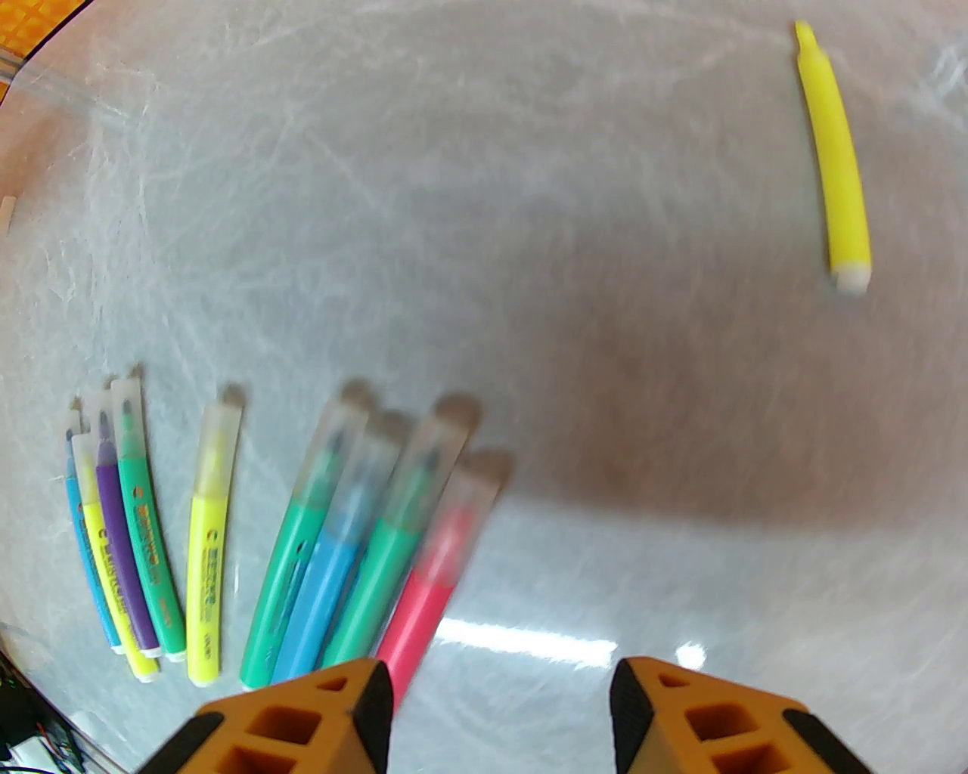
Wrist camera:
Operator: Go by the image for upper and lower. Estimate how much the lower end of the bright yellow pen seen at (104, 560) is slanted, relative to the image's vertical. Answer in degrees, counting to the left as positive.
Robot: -15
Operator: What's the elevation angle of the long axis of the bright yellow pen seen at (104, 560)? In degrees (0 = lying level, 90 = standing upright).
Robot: 2°
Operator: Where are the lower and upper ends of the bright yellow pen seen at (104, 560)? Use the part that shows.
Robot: (145, 683) and (80, 433)
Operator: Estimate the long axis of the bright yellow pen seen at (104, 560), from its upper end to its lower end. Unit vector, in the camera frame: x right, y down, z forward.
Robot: [0.23, 0.97, -0.11]
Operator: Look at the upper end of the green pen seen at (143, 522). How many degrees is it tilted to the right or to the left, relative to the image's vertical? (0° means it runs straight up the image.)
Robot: 11° to the left
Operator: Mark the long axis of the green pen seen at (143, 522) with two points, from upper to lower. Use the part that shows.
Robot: (125, 378) and (181, 660)
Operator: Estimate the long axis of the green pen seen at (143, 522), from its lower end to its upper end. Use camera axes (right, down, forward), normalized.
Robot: [-0.16, -0.98, 0.08]
